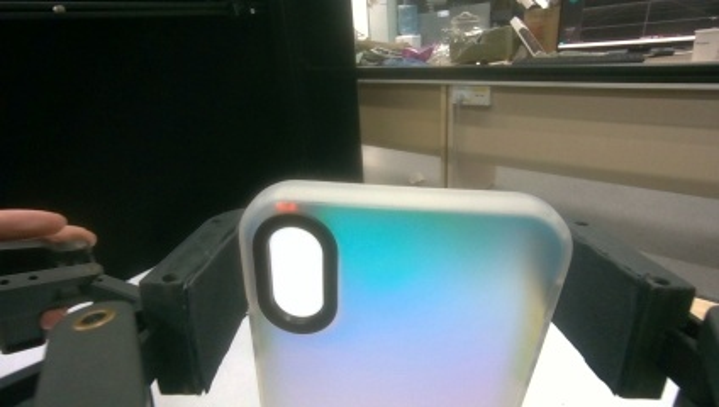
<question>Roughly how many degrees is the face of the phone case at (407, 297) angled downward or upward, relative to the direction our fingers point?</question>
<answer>2° down</answer>
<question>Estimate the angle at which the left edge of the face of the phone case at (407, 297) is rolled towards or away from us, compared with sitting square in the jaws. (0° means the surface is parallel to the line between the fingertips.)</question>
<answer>1° away</answer>
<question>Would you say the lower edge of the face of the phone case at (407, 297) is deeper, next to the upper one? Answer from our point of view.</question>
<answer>yes</answer>
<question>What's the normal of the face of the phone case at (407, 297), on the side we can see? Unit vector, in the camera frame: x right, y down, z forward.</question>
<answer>(-0.02, 0.34, -0.94)</answer>
